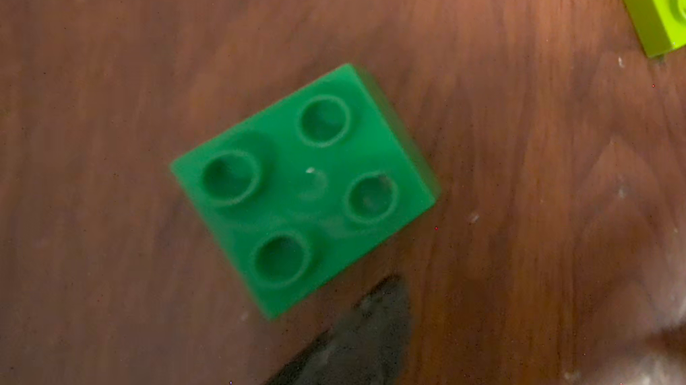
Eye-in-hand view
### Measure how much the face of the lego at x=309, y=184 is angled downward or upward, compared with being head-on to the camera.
down by 5 degrees

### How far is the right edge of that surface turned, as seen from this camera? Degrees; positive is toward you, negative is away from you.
17

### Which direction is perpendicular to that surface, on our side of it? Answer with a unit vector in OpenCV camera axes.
(-0.24, 0.10, -0.97)

